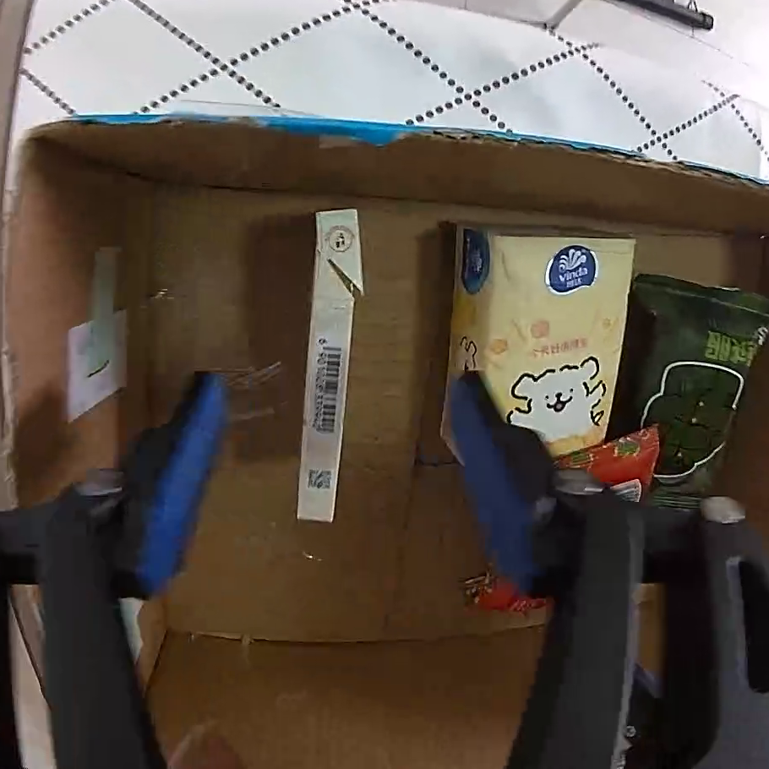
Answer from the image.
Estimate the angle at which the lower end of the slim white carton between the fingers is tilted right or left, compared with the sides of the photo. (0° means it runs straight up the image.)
Left by 4 degrees.

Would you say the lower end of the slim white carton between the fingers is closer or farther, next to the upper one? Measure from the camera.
Farther.

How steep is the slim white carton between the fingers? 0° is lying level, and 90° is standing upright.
1 degree.

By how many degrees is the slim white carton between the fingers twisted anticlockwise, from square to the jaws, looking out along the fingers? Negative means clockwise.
-4

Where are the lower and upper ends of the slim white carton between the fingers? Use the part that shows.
[315, 522] and [339, 208]

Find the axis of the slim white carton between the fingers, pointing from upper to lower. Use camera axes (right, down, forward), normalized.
x=-0.10, y=0.93, z=0.35

